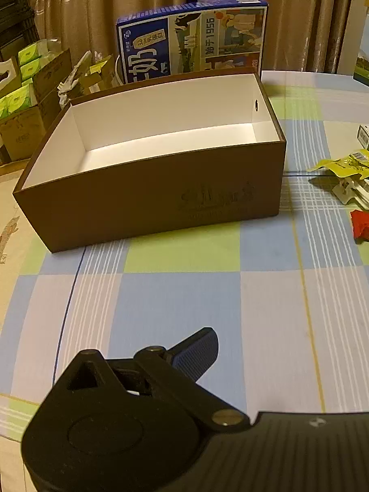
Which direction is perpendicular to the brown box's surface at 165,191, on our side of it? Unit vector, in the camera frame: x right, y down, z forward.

(0.04, 0.79, -0.61)

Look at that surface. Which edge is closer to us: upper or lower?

The upper edge

